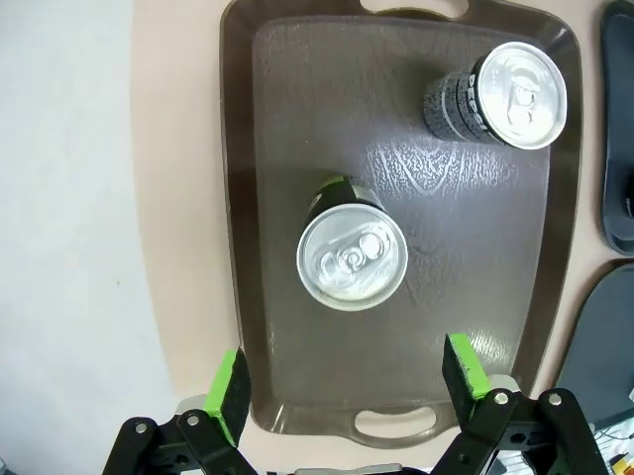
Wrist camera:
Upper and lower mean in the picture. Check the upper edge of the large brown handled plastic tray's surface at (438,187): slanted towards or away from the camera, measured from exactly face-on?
Towards.
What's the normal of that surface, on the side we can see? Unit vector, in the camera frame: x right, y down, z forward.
[-0.04, 0.29, -0.96]
